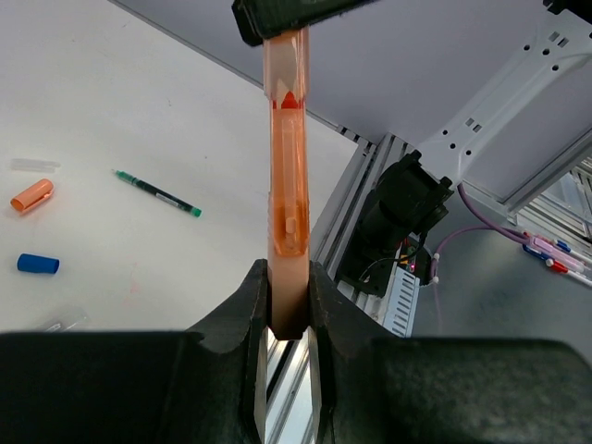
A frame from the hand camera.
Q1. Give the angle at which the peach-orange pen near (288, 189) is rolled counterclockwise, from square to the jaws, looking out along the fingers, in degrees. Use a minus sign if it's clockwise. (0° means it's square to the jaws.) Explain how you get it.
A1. Ends: upper (285, 29); lower (291, 339)
Axis, lower to upper (right, down, forward): x=-0.01, y=-0.98, z=-0.19
Fingers: x=0.01, y=-0.76, z=0.66
Result: 2

